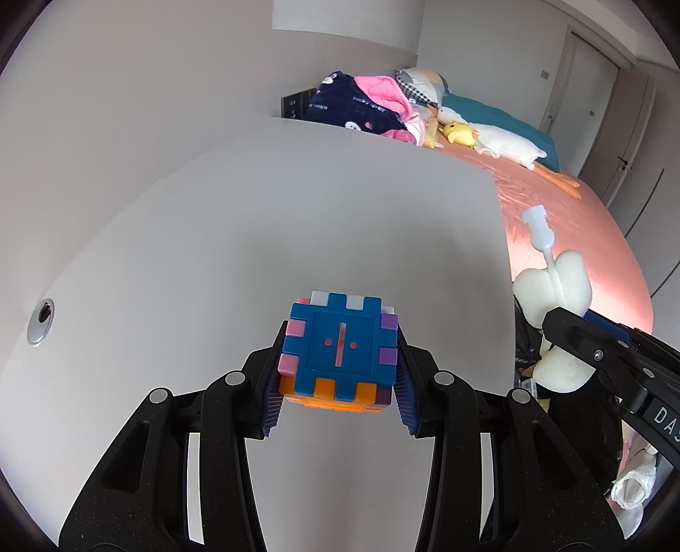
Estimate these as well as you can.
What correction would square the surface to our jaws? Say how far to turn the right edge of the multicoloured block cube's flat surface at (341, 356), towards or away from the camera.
turn it 3 degrees towards the camera
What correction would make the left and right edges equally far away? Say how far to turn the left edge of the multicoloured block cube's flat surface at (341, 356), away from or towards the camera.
turn it 4 degrees away from the camera
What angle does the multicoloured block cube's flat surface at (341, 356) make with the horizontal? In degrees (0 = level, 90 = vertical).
6 degrees
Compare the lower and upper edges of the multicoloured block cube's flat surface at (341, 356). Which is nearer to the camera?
lower
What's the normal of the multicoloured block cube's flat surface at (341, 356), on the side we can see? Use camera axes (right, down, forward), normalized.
(0.06, -0.55, -0.84)
